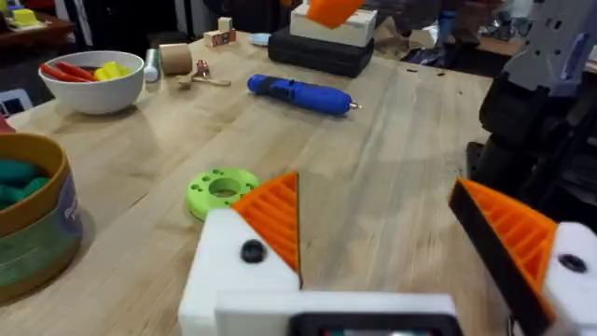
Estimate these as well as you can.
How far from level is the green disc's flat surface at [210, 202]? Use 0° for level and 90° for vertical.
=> 1 degree.
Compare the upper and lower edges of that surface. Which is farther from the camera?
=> The upper edge.
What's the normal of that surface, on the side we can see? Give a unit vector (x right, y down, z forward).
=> x=0.08, y=-0.81, z=-0.58
